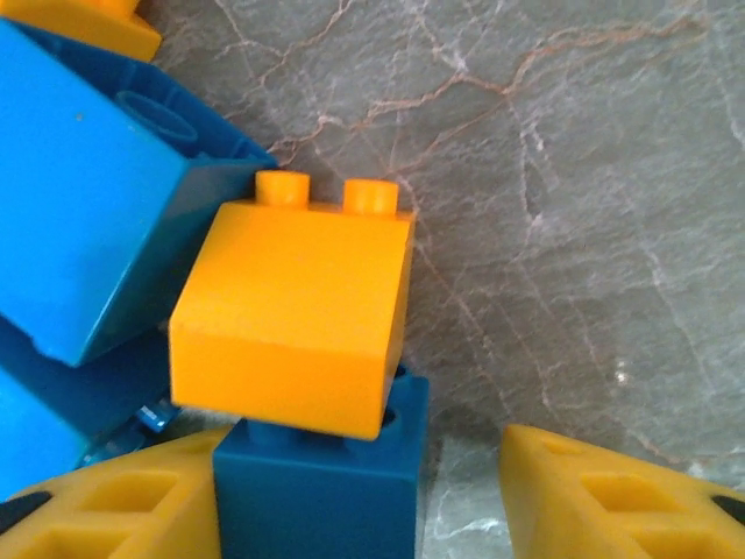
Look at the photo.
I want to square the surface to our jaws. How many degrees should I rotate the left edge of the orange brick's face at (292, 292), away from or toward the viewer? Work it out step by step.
Normal (right, down, forward): x=-0.08, y=-0.46, z=-0.88
Line between the fingertips: x=1.00, y=0.00, z=-0.01
Result: Turn it toward the viewer by 4°.
